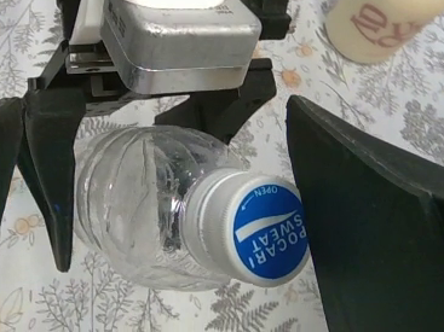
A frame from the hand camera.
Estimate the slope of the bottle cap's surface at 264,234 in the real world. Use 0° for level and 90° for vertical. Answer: 16°.
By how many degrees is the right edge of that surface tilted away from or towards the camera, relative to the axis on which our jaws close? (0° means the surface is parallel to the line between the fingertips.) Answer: 19° away.
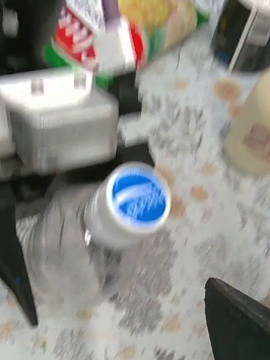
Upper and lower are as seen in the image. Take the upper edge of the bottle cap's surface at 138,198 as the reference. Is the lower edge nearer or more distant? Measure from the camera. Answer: Nearer.
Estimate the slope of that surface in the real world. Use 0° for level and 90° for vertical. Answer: 13°.
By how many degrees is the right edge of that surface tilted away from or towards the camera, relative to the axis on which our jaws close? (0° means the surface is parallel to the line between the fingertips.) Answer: 11° away.
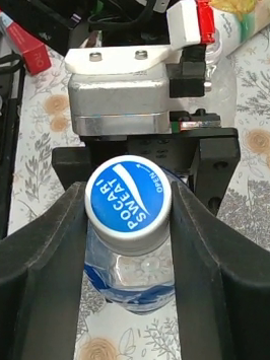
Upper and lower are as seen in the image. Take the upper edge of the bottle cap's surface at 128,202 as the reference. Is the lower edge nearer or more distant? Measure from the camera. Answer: Nearer.
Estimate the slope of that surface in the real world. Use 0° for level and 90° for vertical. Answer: 14°.
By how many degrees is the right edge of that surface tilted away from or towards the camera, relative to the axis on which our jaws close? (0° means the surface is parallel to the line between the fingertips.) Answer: 2° towards.
